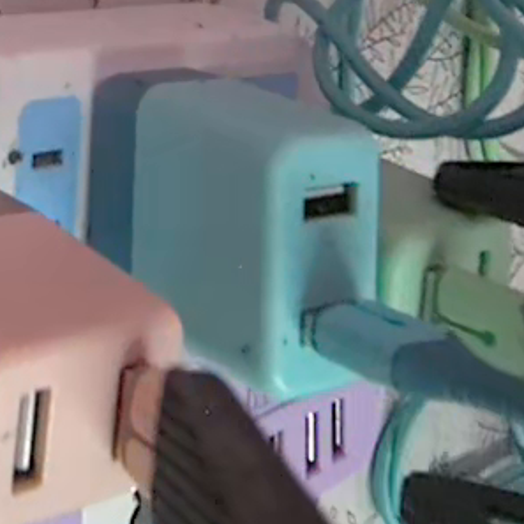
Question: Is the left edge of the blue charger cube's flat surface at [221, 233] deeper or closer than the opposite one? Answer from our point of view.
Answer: deeper

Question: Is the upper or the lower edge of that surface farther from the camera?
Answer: lower

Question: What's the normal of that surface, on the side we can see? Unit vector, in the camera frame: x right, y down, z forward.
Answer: x=-0.67, y=0.19, z=-0.72

